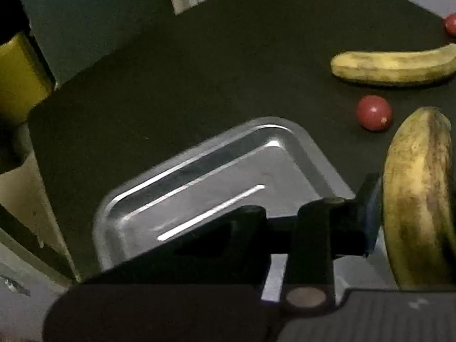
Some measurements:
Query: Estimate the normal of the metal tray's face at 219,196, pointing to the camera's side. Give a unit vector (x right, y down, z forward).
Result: [-0.25, -0.50, -0.83]
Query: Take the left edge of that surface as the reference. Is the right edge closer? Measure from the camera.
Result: Yes
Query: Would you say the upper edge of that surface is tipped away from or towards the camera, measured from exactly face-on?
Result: Away
